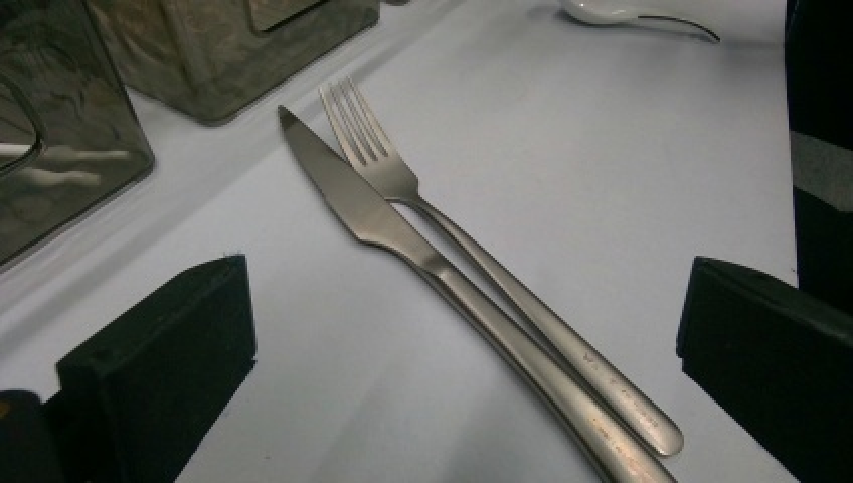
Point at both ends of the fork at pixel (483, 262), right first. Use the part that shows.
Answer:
(678, 450) and (311, 98)
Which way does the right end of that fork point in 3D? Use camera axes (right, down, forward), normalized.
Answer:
(0.63, 0.64, -0.43)
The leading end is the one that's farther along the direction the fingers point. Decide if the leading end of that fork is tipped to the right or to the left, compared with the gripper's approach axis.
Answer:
To the left
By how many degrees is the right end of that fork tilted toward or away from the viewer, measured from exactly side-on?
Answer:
Toward the viewer by 25°
